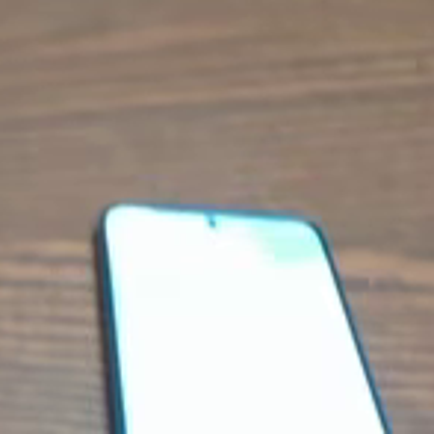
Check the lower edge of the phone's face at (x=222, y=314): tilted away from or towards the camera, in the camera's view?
towards the camera
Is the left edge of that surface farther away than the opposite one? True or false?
false
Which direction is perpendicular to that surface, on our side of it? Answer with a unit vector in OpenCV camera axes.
(0.24, -0.65, -0.72)
